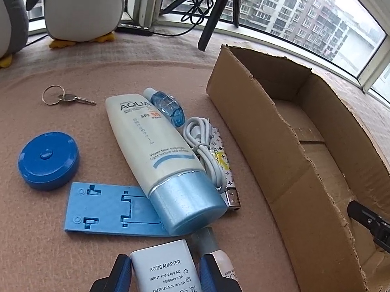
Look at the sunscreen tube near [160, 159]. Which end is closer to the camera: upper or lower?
The lower end

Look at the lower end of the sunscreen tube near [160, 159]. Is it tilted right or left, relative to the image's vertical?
Right

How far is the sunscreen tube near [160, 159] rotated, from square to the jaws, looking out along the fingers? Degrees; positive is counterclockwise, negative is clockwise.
34

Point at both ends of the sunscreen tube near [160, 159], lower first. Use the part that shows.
[202, 228] and [117, 91]

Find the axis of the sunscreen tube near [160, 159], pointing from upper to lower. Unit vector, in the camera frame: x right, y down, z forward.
[0.51, 0.67, -0.55]

